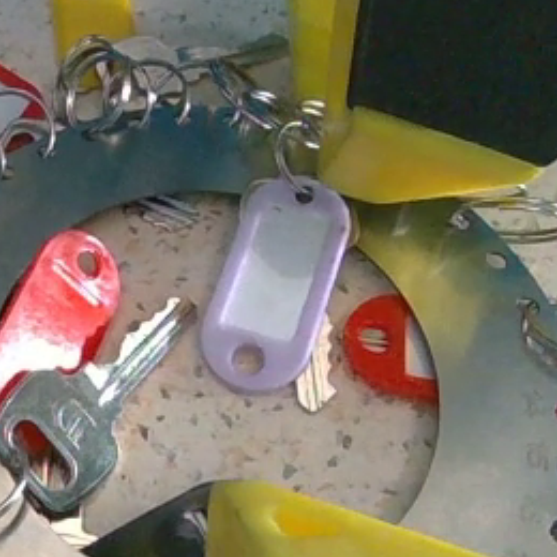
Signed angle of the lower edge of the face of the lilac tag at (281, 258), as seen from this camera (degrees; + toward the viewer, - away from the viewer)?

29

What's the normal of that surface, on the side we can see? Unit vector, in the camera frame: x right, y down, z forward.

x=0.02, y=-0.46, z=-0.89

